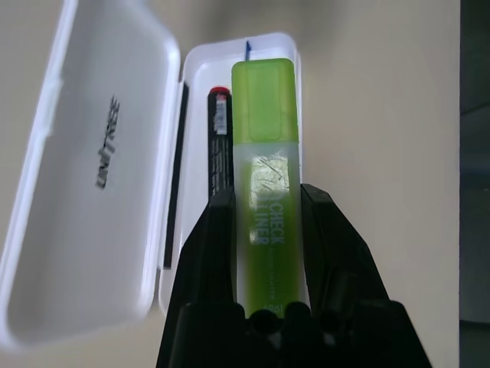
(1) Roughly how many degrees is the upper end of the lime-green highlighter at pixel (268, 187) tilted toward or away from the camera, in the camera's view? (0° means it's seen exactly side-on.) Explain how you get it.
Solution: Ends: upper (266, 59); lower (269, 316)
Axis, lower to upper (right, down, forward): [0.00, -0.99, 0.12]
Result: 8 deg away from the camera
